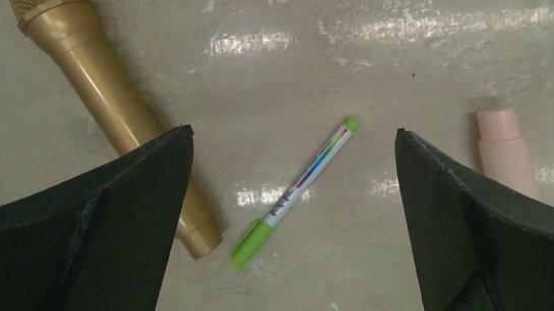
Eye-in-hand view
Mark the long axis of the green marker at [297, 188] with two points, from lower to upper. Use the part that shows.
[233, 265] and [355, 119]
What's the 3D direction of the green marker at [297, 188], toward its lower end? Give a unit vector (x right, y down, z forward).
x=-0.62, y=0.74, z=0.27
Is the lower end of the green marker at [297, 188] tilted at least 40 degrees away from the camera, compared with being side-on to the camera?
No
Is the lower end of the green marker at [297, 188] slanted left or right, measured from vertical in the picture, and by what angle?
40 degrees left
